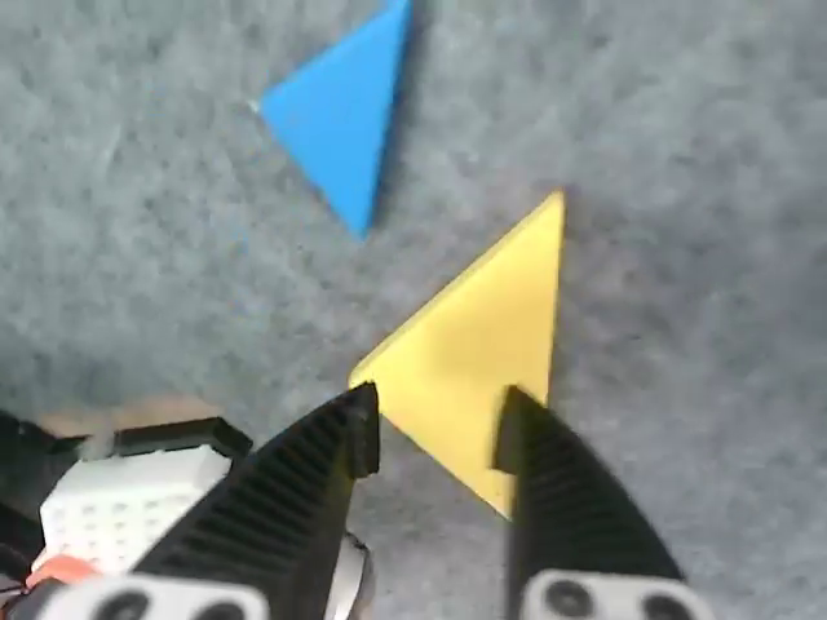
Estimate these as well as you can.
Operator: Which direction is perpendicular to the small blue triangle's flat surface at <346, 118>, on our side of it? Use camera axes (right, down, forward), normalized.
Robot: x=-0.10, y=0.52, z=-0.85
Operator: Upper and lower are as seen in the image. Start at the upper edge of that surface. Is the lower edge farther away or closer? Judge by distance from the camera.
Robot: farther away
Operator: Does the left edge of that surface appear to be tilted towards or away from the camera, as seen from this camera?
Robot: away
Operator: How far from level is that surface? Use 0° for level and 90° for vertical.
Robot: 1°
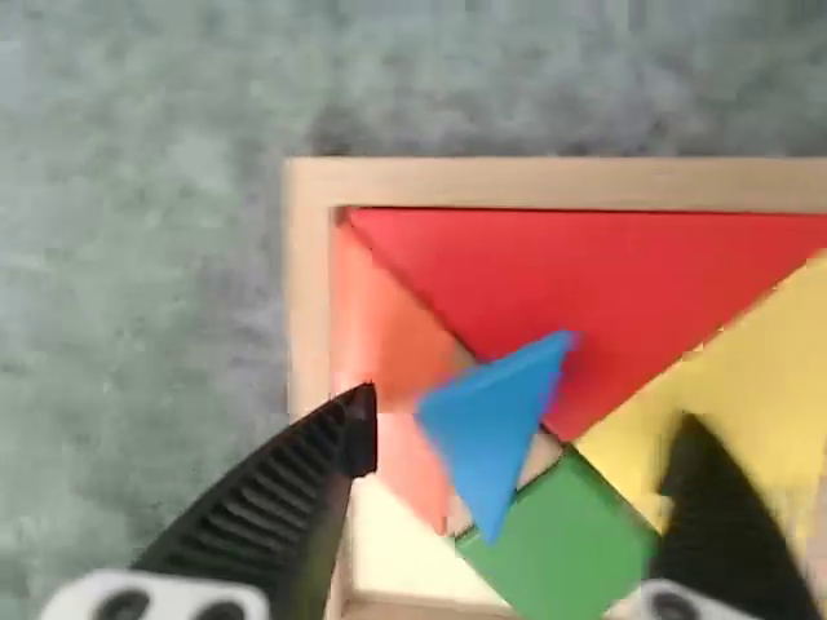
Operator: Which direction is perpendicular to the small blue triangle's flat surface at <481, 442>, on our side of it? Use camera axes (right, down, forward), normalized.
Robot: x=-0.27, y=0.32, z=-0.91
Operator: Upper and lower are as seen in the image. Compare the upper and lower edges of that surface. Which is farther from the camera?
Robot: lower
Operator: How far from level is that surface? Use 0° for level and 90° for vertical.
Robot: 7°
